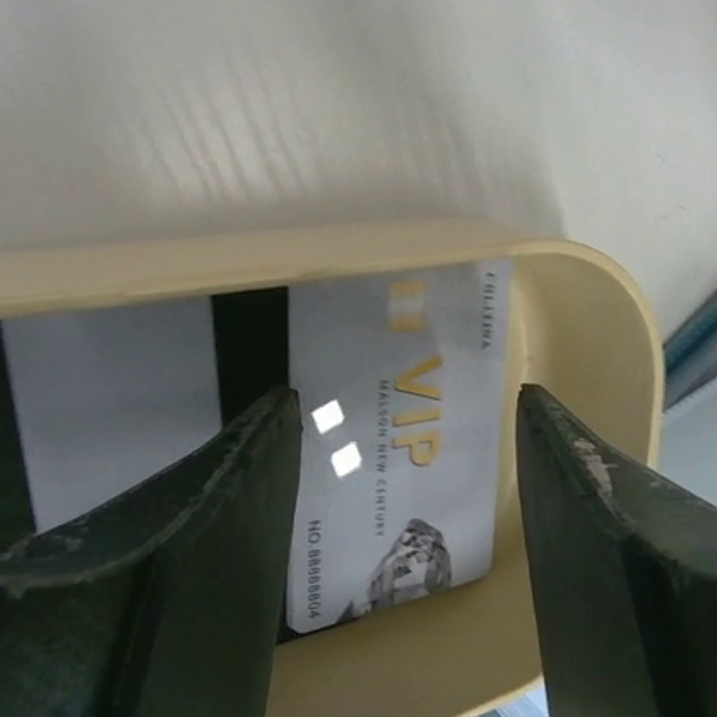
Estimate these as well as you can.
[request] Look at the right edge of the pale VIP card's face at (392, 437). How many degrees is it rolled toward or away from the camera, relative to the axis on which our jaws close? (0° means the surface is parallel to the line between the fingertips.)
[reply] 27° away
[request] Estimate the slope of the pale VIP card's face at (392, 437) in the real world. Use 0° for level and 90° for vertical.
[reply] 2°
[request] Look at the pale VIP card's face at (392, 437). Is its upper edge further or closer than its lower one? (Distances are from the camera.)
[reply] closer
